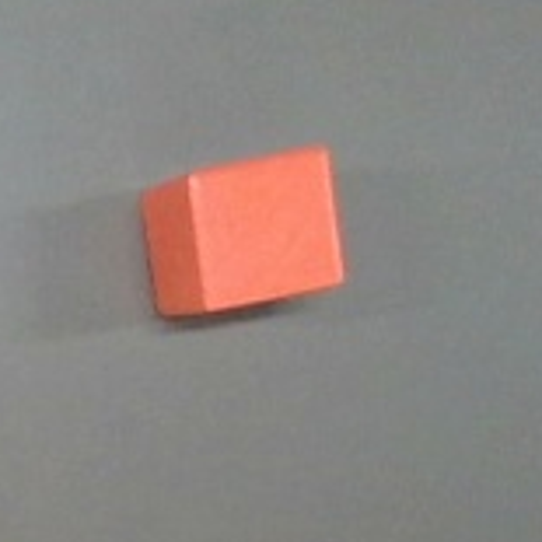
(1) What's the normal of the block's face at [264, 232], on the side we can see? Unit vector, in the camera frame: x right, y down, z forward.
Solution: x=0.38, y=-0.02, z=-0.92
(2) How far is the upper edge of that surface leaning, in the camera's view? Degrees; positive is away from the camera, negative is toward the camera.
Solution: 3
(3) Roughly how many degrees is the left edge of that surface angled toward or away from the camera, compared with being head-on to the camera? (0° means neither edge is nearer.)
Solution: 22 degrees toward
